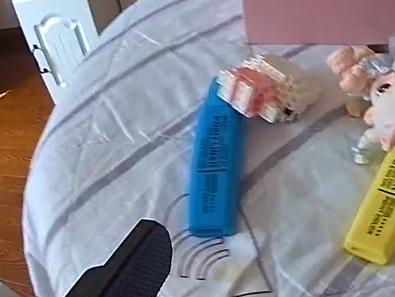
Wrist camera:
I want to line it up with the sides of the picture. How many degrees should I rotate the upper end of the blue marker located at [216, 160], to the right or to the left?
Turn it left by 4 deg

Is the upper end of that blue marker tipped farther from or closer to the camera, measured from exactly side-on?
Farther

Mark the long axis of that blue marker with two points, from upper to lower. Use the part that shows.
[223, 81] and [212, 238]

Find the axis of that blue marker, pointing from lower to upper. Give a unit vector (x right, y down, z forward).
x=0.09, y=-0.77, z=0.63

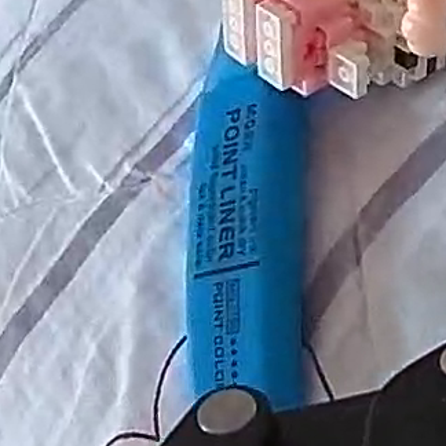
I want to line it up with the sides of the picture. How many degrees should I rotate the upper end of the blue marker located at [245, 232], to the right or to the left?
Turn it left by 3 deg

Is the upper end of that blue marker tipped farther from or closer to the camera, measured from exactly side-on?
Farther

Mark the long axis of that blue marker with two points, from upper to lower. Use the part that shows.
[260, 58] and [245, 405]

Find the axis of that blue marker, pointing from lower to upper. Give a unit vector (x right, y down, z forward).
x=0.10, y=-0.87, z=0.49

